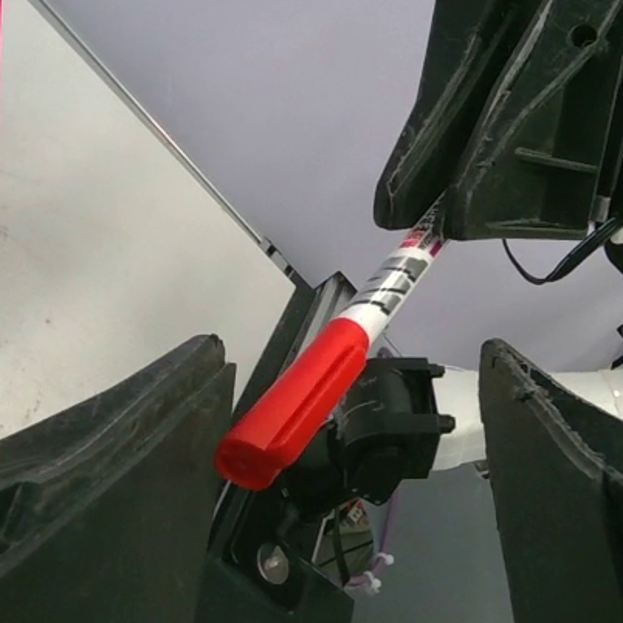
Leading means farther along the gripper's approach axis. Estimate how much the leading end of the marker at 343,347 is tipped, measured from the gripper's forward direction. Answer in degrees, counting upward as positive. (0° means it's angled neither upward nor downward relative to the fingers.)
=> -18
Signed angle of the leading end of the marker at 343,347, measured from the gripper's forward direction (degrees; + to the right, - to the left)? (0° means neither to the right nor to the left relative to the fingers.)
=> 24
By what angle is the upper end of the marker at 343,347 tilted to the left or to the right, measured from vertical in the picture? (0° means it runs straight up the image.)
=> To the right by 37°
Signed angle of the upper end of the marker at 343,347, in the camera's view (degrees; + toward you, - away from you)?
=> -47
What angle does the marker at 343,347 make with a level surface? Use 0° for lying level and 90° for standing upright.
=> 15°
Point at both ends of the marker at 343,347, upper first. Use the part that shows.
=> 445,213 and 235,487
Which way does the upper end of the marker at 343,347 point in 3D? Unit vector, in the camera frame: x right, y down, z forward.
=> [0.48, -0.54, 0.70]
